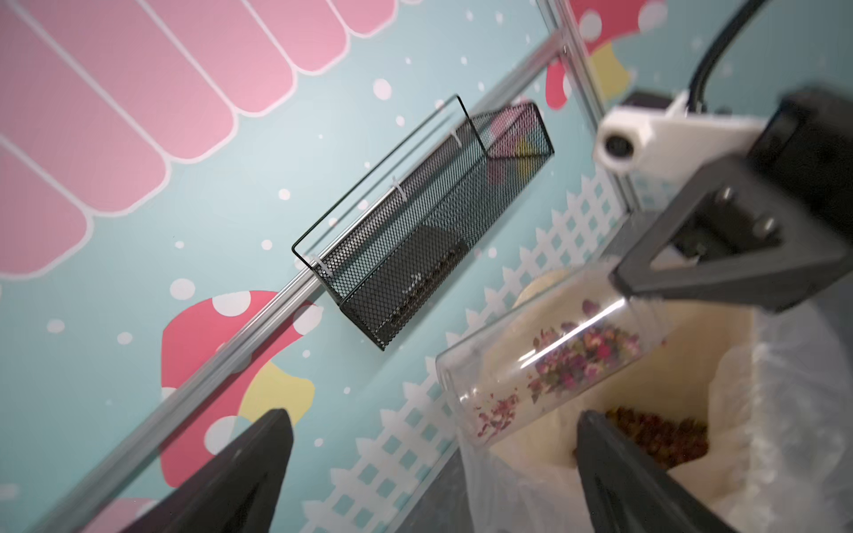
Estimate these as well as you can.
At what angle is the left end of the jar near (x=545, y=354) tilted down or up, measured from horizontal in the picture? Down by 32°
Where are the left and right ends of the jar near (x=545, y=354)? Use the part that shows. (x=452, y=413) and (x=650, y=288)
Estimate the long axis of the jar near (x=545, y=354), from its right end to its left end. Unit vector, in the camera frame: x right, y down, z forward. (-0.84, 0.54, 0.11)
